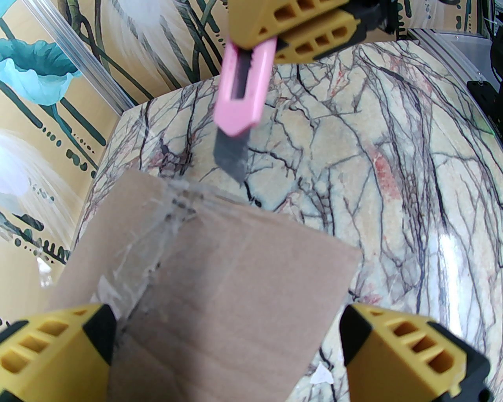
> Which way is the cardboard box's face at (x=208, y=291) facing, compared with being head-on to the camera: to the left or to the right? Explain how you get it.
Normal (right, down, forward): (-0.24, -0.48, -0.85)
Result: left
